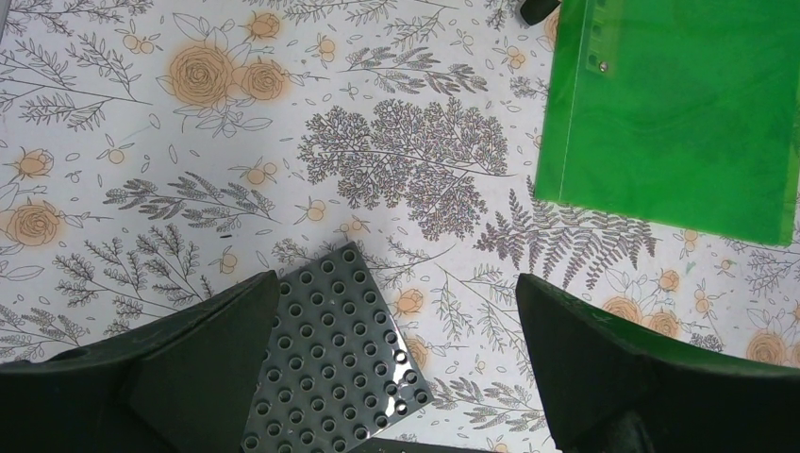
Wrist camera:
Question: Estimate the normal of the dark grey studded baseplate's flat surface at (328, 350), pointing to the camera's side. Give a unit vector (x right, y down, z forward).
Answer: [0.18, -0.03, -0.98]

